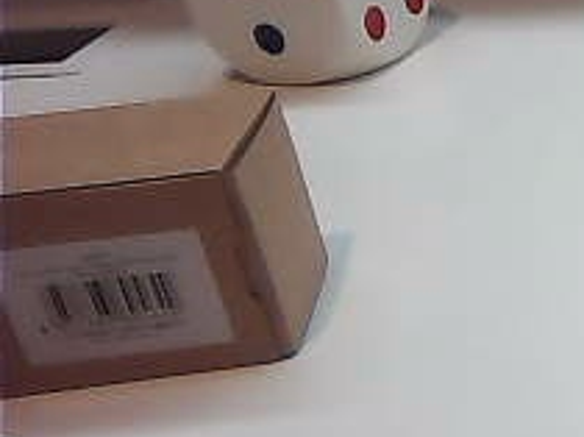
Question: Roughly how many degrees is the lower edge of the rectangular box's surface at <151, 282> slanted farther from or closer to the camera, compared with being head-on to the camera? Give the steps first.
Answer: Normal (right, down, forward): x=-0.21, y=0.43, z=-0.88
Result: farther from the camera by 30 deg

